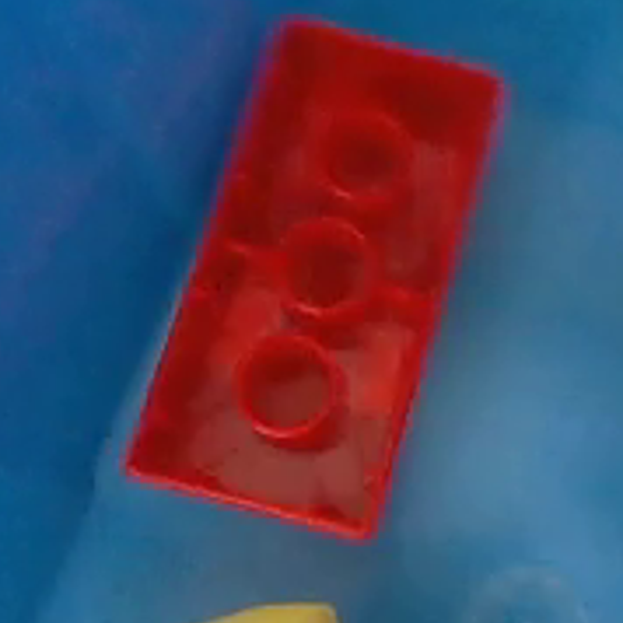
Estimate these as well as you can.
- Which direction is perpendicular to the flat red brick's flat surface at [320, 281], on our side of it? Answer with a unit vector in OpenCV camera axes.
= x=-0.08, y=-0.16, z=-0.98
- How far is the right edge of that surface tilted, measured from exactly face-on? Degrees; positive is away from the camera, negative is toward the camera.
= -5
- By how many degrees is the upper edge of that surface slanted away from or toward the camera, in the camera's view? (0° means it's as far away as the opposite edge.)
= 11° away from the camera
